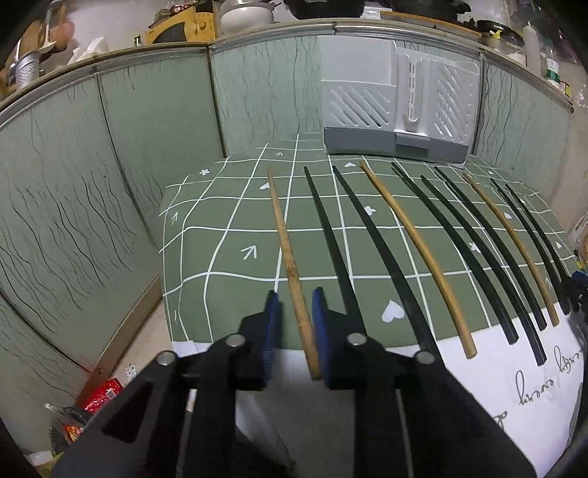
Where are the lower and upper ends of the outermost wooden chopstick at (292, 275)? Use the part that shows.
(317, 379) and (268, 169)
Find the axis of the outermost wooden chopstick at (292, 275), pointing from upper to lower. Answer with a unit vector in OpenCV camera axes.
x=0.18, y=0.64, z=-0.75
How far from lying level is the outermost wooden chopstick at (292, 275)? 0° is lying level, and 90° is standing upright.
1 degree
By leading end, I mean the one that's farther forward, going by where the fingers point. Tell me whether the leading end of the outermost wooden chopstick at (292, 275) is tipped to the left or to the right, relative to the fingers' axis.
left
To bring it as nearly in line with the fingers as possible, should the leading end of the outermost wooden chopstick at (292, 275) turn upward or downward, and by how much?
turn it 26 degrees down
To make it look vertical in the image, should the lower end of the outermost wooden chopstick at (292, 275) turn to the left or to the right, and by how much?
turn it 13 degrees left
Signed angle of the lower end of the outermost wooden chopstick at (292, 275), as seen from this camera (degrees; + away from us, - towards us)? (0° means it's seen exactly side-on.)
-52
